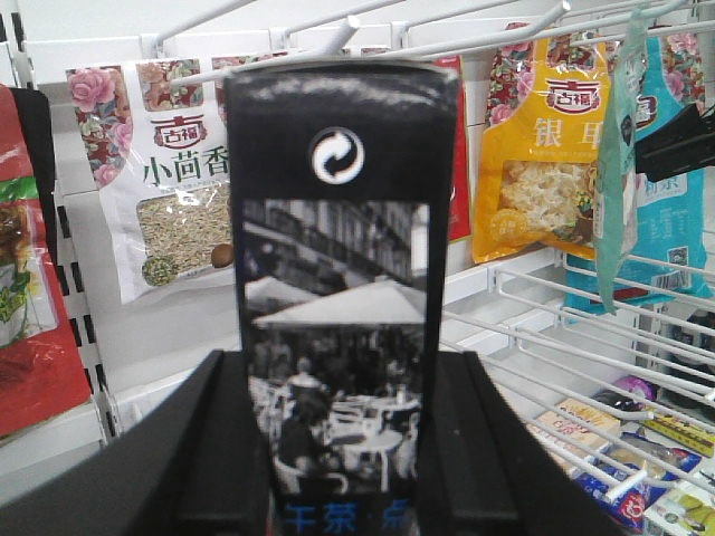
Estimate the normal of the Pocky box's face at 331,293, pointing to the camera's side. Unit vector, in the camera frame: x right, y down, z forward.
(0.06, 0.36, -0.93)
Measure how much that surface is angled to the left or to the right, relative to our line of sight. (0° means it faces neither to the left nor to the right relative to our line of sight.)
1° to the right.
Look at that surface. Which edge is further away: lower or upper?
The lower edge.
